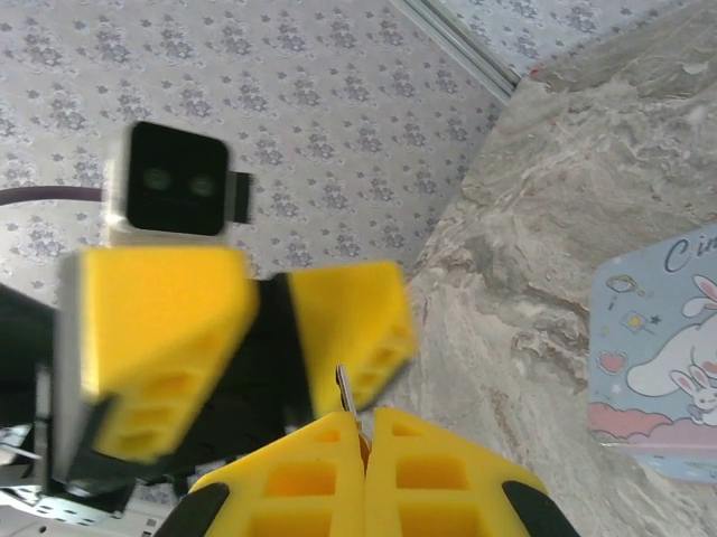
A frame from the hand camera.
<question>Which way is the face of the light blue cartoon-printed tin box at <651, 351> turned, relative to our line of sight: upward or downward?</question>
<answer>up</answer>
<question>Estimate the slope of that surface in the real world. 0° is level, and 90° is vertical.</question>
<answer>1 degree</answer>
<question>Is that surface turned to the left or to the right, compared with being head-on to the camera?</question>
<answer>left</answer>
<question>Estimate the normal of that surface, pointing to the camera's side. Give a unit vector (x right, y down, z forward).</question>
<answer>x=-0.81, y=-0.49, z=-0.33</answer>
